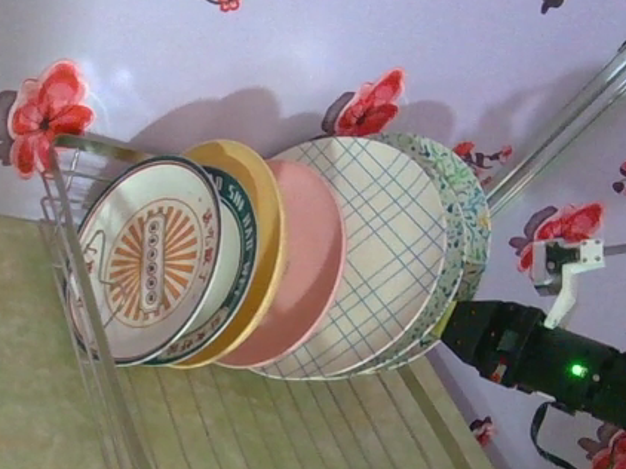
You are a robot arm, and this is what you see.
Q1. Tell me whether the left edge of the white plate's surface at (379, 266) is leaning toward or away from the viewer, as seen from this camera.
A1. Away from the viewer.

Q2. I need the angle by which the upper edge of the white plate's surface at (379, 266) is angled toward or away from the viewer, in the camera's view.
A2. 24 deg away from the viewer.

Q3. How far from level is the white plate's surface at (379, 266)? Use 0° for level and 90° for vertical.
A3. 66 deg.

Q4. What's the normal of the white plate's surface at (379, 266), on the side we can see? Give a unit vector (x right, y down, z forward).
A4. (-0.41, -0.43, -0.80)

